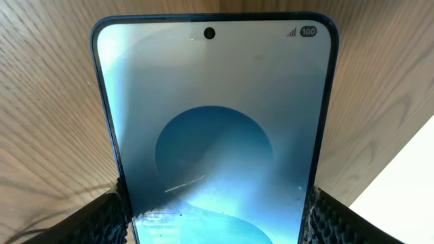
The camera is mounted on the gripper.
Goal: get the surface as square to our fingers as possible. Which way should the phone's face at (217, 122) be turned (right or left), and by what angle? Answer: turn it 1 degree right
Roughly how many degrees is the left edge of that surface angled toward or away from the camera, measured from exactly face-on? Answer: 1 degree away
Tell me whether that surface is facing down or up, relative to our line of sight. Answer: down
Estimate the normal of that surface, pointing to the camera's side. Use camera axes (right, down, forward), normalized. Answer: [-0.02, 0.37, -0.93]
